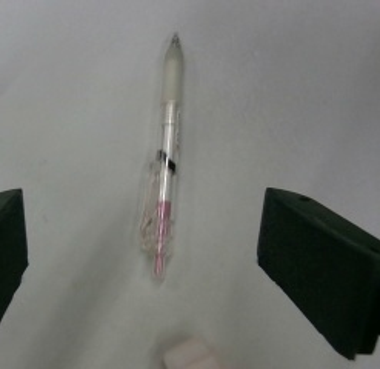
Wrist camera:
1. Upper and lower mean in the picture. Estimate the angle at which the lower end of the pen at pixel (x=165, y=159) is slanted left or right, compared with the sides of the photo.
Left by 7 degrees.
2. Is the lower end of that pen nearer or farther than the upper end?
Nearer.
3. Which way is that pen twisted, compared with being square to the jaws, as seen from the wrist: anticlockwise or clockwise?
Clockwise.
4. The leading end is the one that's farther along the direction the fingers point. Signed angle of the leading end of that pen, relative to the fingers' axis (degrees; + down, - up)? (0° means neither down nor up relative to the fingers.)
-52
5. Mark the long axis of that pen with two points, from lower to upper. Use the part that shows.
(x=151, y=277) and (x=179, y=34)
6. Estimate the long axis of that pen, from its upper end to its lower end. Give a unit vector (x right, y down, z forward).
x=-0.08, y=0.93, z=-0.37
